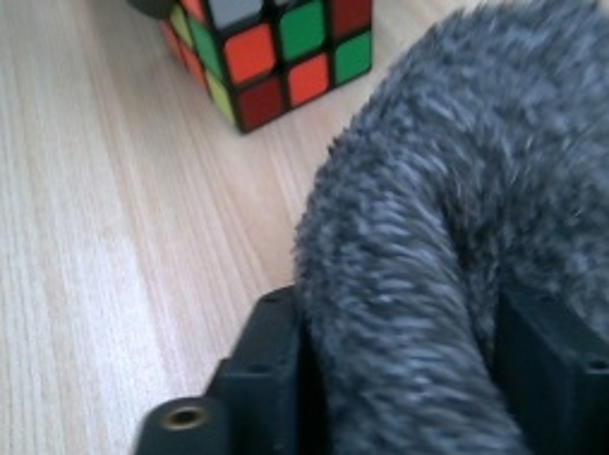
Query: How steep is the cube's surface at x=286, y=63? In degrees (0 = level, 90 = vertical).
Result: 88°
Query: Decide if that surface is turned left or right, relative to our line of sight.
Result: right
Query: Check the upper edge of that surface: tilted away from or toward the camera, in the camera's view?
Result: toward the camera
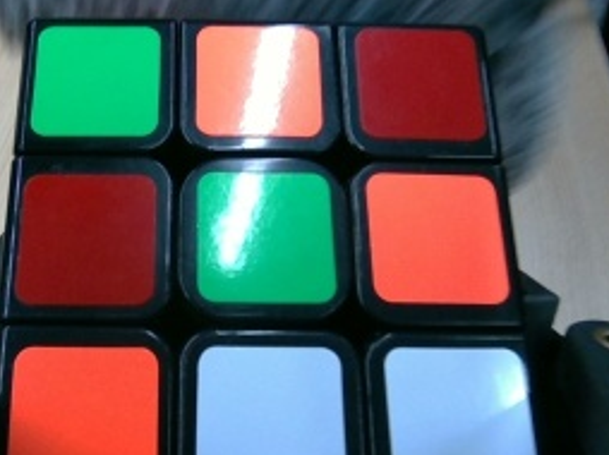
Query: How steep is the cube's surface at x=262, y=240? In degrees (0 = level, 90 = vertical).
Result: 24°
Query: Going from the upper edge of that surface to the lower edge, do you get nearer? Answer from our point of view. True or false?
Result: true
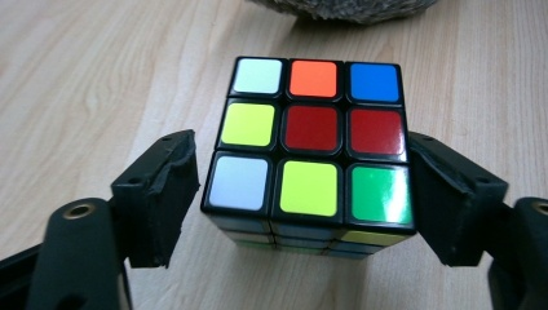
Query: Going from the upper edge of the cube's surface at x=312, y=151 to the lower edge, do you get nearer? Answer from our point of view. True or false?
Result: true
